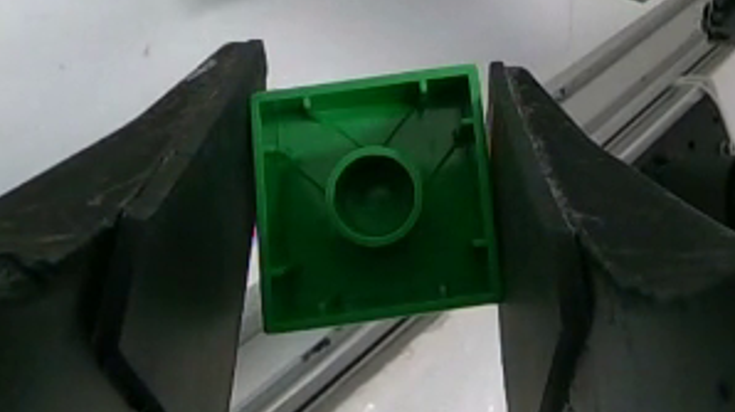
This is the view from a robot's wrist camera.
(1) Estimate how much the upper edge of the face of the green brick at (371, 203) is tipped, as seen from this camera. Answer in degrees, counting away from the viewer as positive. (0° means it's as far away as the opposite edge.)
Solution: 4
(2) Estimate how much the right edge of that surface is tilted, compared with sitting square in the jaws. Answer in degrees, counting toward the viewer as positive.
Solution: -1
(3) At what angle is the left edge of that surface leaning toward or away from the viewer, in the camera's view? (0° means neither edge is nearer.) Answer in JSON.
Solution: {"direction": "away", "degrees": 2}
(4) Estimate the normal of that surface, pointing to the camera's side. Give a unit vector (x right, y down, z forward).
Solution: x=-0.03, y=-0.07, z=-1.00
